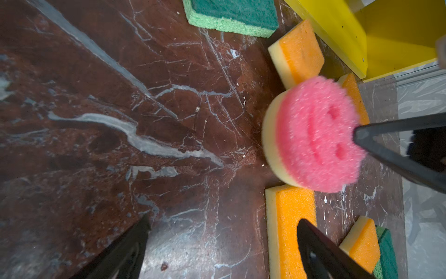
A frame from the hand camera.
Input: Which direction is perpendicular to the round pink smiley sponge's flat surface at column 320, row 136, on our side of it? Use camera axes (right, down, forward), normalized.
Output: [0.38, -0.06, -0.92]
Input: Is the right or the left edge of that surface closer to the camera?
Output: Left.
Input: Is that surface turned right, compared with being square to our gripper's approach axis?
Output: Yes.
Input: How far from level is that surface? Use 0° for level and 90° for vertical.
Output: 10°.
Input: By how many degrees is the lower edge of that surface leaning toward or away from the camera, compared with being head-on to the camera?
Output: Toward by 7°.
